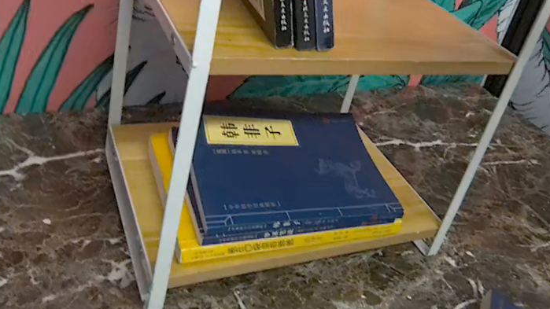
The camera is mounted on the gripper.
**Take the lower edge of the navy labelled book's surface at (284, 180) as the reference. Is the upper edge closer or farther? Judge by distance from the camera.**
farther

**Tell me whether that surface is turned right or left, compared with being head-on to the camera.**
right

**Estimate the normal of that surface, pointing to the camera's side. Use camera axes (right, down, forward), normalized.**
(0.27, -0.70, -0.66)

